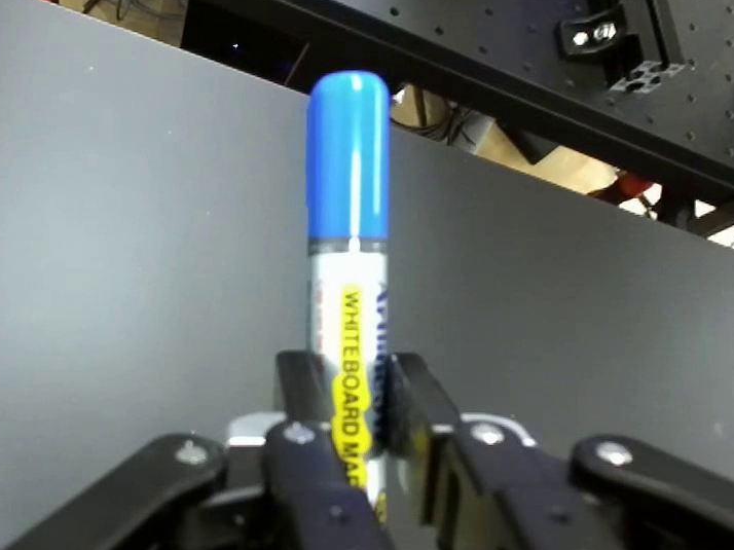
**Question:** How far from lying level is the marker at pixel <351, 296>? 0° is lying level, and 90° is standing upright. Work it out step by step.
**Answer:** Ends: upper <344, 72>; lower <359, 518>
Axis, lower to upper (right, down, forward): (-0.04, -0.99, 0.12)
Up: (0.42, -0.33, -0.85)
Result: 12 deg.

